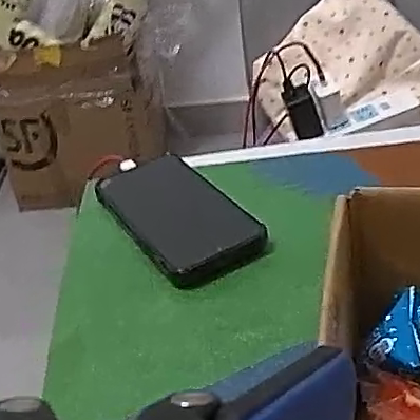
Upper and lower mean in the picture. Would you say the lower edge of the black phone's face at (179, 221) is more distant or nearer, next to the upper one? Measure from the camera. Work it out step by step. Normal (right, down, forward): x=-0.15, y=-0.84, z=-0.52
Result: nearer
